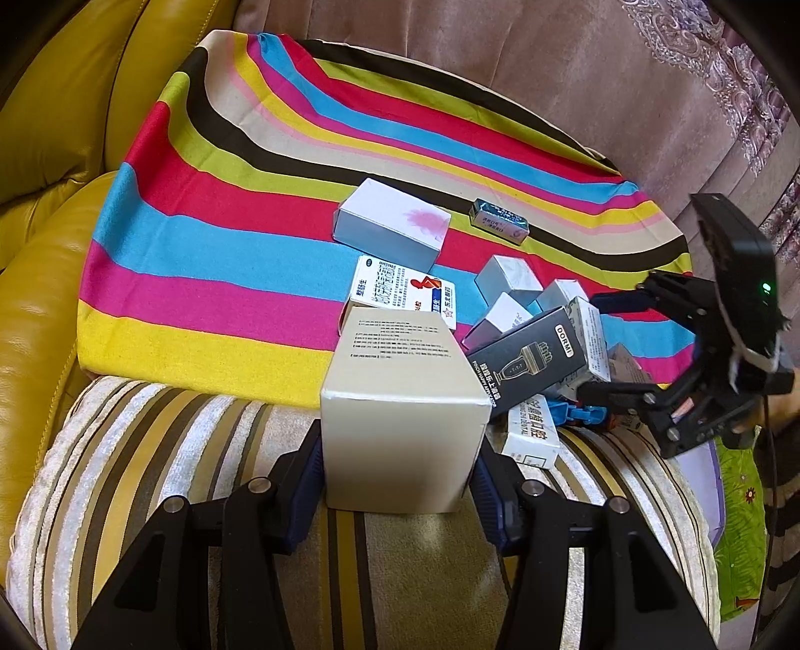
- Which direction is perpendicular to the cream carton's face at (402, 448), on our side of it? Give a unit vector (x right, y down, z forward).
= (0.04, 0.27, -0.96)
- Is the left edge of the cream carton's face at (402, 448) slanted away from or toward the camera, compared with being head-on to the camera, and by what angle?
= Toward by 3°.
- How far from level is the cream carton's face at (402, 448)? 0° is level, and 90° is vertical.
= 54°.
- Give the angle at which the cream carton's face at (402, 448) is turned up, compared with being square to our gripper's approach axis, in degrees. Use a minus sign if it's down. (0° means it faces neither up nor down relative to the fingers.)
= -4
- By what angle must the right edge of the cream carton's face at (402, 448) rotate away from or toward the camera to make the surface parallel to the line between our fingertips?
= Turn it toward the camera by 1°.
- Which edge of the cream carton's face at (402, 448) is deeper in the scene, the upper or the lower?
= Lower.
